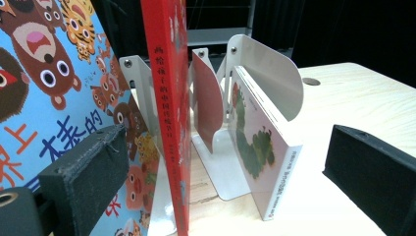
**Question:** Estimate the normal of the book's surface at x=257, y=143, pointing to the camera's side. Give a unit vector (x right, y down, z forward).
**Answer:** [-0.98, 0.08, -0.16]

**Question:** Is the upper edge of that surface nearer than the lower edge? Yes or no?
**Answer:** yes

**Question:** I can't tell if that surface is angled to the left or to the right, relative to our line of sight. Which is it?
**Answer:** left

